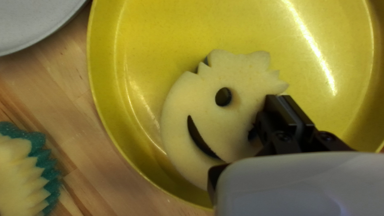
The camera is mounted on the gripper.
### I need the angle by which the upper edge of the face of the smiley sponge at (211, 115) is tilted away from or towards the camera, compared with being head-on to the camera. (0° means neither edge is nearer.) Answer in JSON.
{"direction": "towards", "degrees": 6}

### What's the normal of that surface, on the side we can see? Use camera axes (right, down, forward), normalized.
x=-0.02, y=0.06, z=-1.00

